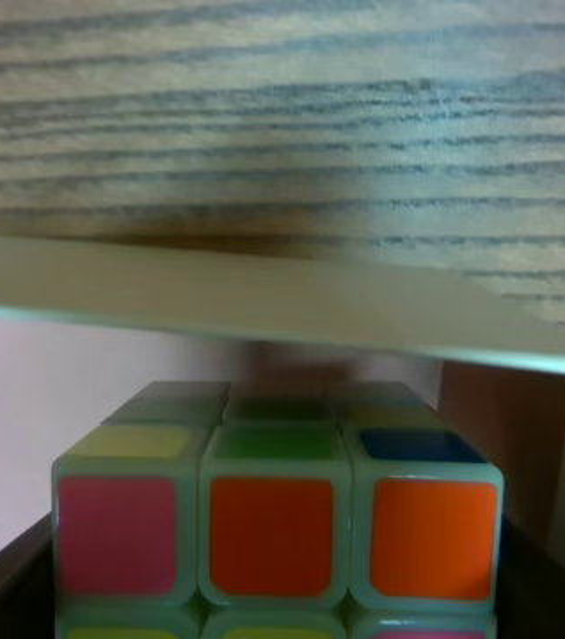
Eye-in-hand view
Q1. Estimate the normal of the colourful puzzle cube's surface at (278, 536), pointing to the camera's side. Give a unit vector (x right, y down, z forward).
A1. [0.01, 0.08, -1.00]

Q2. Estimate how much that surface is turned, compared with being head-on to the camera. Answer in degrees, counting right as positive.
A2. 0

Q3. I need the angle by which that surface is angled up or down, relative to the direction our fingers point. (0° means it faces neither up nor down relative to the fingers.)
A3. 20° up.

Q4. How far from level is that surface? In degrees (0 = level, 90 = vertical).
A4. 7°.

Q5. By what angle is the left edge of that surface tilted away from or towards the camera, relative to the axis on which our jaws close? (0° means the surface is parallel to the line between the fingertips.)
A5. 0°.

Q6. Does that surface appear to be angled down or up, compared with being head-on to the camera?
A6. Down.

